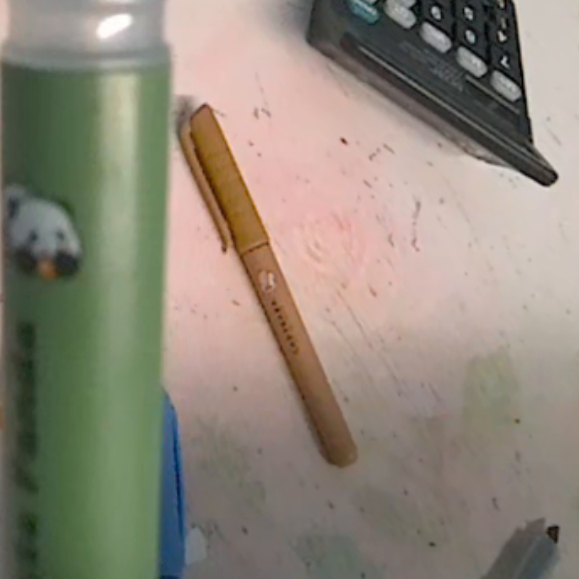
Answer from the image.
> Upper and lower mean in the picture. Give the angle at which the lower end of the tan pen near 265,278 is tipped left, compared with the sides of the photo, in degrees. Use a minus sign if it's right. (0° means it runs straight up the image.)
-24
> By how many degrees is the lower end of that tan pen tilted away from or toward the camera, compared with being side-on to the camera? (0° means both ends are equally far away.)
toward the camera by 2 degrees
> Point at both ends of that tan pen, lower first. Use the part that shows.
349,463 and 188,108
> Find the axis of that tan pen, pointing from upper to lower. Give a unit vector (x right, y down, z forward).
[0.43, 0.90, -0.02]
